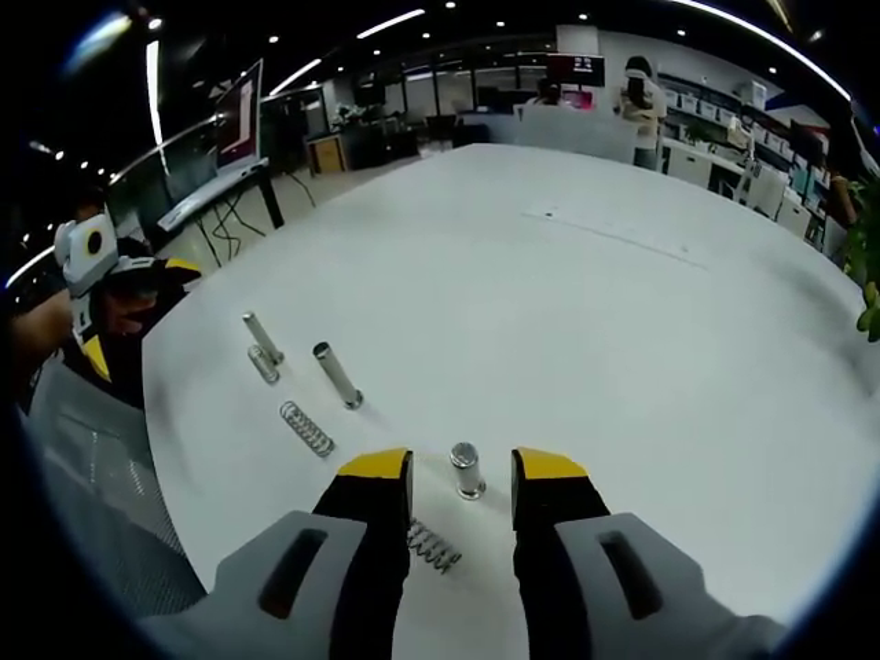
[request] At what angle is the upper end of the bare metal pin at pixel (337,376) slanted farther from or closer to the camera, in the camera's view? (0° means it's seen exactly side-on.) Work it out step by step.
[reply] Ends: upper (317,344); lower (358,407)
Axis, lower to upper (right, down, forward): [-0.13, -0.70, -0.70]
Result: 46 deg closer.
